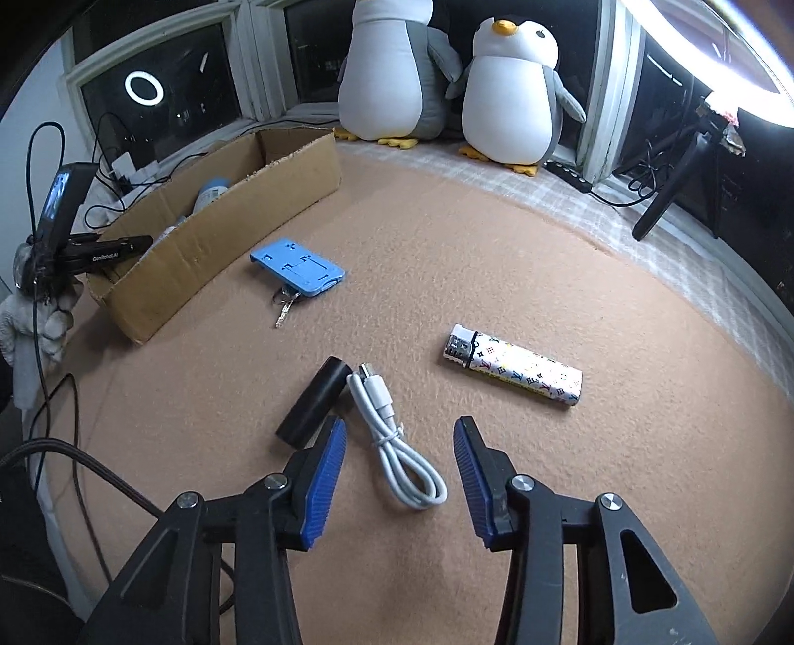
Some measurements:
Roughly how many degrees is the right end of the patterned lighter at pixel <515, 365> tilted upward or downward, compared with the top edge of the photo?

downward by 22 deg

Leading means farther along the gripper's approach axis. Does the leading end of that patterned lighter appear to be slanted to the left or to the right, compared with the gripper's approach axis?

to the left

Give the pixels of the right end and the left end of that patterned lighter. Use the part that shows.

<581, 392> and <448, 338>

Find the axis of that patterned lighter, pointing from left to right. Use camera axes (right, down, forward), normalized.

x=0.88, y=0.33, z=-0.33

